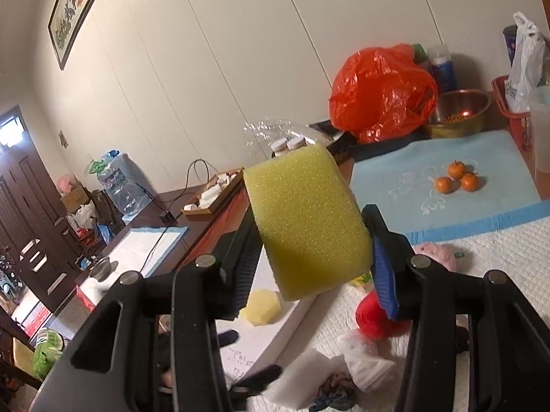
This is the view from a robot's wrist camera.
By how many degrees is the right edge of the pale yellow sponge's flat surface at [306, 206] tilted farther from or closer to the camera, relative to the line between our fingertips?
3° closer to the camera
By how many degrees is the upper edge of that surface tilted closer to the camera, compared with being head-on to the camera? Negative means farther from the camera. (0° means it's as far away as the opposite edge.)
-17
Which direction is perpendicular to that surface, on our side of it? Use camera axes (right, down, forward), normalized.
(-0.19, -0.29, -0.94)
